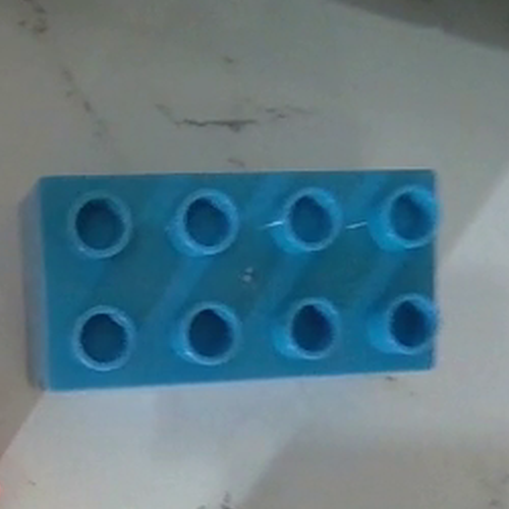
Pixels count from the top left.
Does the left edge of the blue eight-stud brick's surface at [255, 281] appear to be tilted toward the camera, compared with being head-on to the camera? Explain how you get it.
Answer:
Normal (right, down, forward): (0.38, -0.12, -0.92)
Result: Yes.
